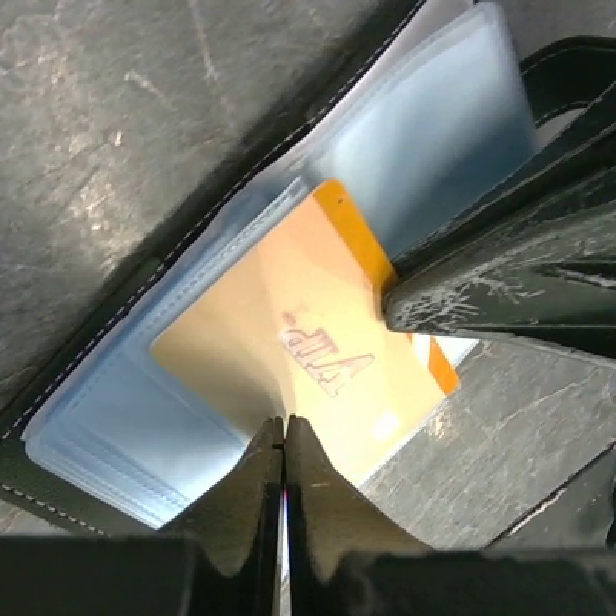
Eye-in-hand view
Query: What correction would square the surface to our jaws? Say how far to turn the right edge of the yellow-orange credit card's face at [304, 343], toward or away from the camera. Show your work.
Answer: Normal (right, down, forward): x=0.49, y=0.37, z=-0.79
Line between the fingertips: x=1.00, y=0.00, z=0.03
Result: Turn it 28 deg toward the camera
